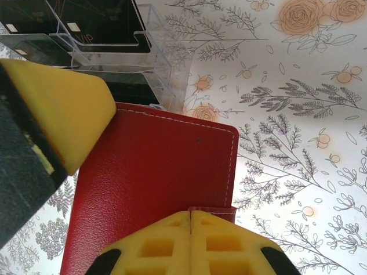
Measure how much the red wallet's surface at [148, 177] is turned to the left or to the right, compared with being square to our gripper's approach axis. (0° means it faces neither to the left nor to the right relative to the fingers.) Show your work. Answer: Normal (right, down, forward): (0.05, -0.02, -1.00)
Fingers: (0.01, -0.43, 0.90)
Result: 4° right
